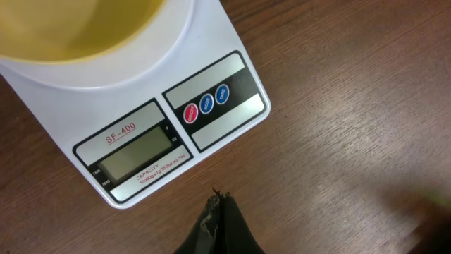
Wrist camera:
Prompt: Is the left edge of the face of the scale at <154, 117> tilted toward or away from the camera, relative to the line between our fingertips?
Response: Toward

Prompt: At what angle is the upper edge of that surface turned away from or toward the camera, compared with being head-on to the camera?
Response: Toward by 8°

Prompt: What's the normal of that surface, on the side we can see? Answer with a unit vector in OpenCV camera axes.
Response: (0.27, 0.18, -0.95)

